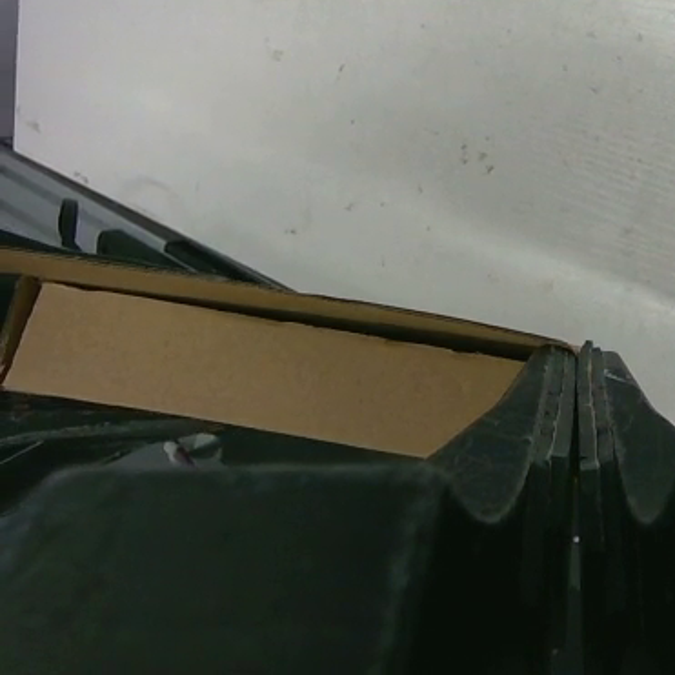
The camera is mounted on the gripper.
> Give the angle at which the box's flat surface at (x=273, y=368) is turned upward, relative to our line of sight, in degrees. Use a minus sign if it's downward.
0
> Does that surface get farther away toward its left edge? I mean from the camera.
yep
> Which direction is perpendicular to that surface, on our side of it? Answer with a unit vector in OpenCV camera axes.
(-0.30, -0.04, -0.95)
